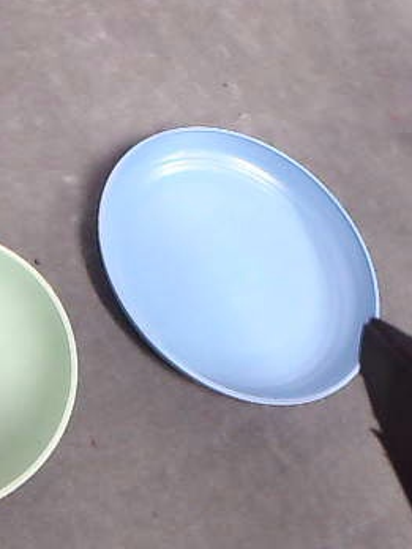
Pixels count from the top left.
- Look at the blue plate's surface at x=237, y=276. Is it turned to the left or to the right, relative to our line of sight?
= Right
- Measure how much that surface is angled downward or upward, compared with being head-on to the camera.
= 31 degrees up
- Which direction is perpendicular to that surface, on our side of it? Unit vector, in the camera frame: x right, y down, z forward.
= [0.43, -0.45, -0.78]
